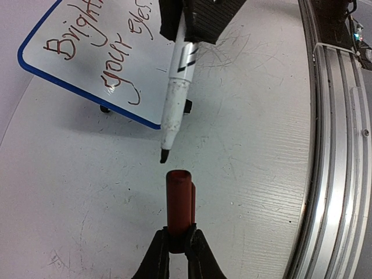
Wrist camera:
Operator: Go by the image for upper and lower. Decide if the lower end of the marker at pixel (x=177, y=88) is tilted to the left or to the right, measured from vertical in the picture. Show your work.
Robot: Ends: lower (x=164, y=163); upper (x=191, y=14)
Result: To the left
